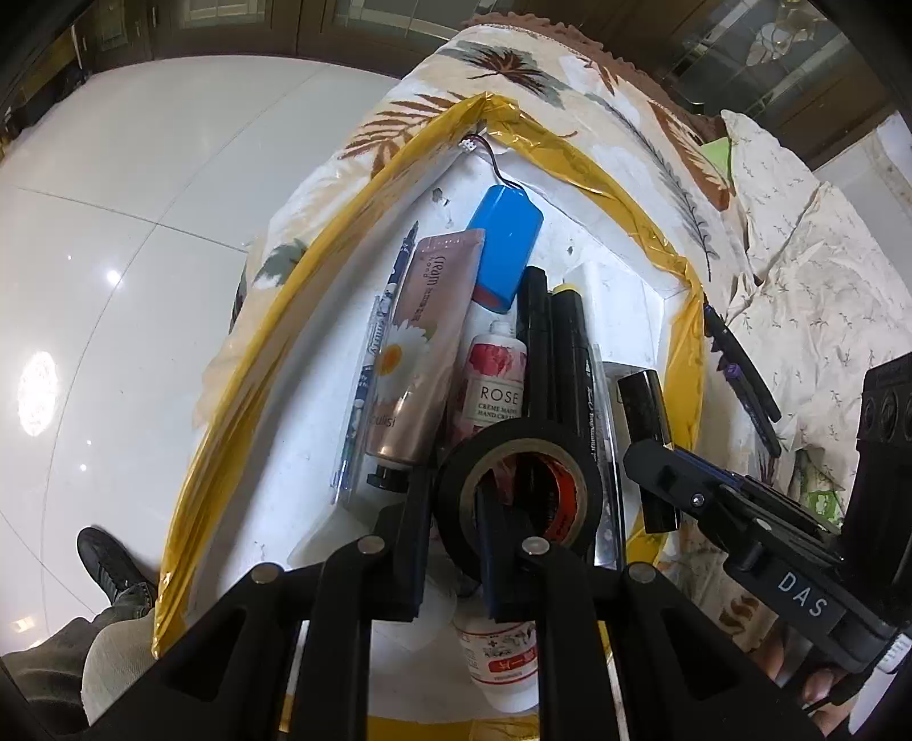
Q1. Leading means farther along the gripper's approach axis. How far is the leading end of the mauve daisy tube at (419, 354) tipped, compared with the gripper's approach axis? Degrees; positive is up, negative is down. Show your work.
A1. Ends: upper (459, 222); lower (383, 488)
Axis, lower to upper (right, down, forward): [0.23, -0.93, 0.29]
Fingers: [-0.02, -0.22, 0.97]
Result: 60

